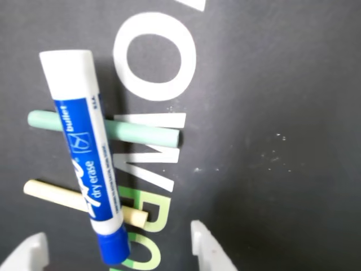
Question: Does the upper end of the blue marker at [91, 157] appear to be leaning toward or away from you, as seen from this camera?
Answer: toward me

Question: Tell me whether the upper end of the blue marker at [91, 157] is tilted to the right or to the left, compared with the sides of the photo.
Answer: to the left

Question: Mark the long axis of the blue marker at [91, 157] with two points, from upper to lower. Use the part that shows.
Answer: [63, 50] and [118, 263]

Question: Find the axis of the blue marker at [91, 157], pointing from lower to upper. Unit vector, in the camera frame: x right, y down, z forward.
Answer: (-0.04, -0.92, -0.39)

